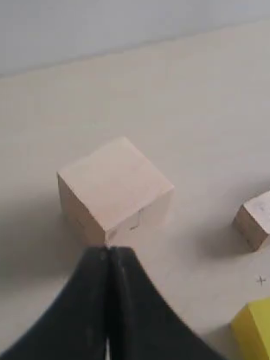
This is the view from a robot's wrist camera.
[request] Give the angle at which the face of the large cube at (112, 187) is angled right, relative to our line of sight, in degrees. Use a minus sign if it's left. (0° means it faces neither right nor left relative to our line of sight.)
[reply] 3
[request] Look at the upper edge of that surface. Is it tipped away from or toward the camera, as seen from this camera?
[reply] away from the camera
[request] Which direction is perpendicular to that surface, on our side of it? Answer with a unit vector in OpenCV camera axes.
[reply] (0.08, -0.60, -0.80)
